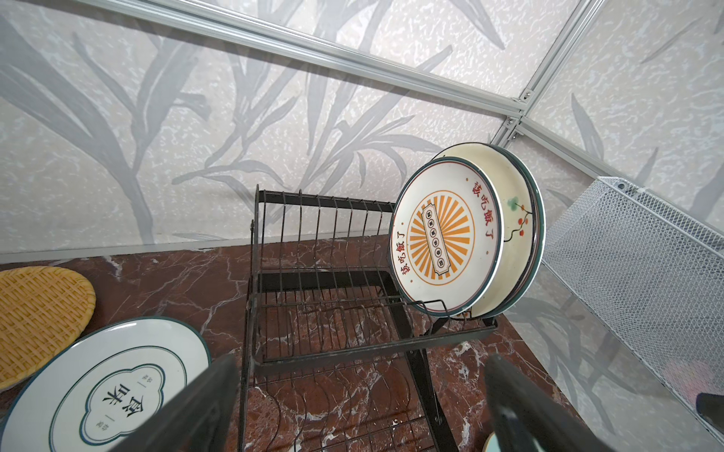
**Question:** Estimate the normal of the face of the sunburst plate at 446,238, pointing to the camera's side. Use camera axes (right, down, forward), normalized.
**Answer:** [-0.88, -0.12, -0.47]

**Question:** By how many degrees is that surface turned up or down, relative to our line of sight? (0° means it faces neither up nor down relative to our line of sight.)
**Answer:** Up by 7°

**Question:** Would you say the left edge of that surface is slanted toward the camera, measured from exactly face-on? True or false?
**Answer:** False

